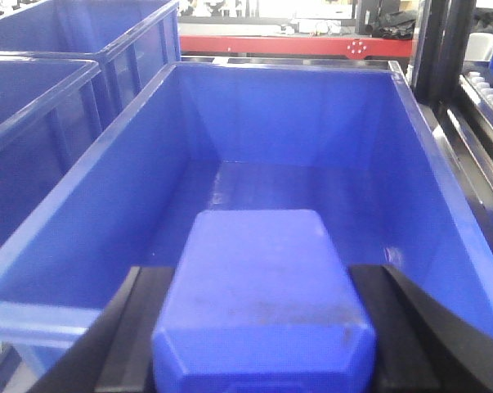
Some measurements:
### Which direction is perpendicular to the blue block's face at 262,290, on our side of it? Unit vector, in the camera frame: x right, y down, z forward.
(-0.01, -0.92, -0.40)

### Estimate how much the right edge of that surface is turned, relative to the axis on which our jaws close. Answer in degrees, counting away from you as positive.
-1

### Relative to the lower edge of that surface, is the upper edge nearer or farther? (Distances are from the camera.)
Farther.

